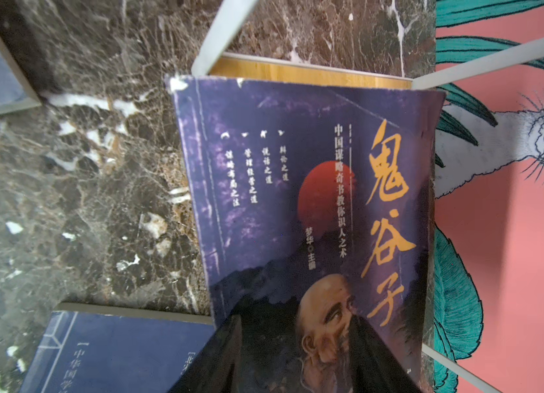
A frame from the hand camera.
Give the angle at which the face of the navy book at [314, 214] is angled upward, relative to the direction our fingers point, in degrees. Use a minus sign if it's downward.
18
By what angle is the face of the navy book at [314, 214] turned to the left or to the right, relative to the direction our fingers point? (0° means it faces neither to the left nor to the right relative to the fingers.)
30 degrees to the right
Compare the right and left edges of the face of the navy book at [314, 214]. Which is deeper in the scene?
The right edge
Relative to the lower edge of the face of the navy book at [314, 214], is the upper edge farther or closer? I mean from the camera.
Closer
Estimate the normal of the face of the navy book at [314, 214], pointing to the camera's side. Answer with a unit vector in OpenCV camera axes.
[0.41, 0.11, -0.91]
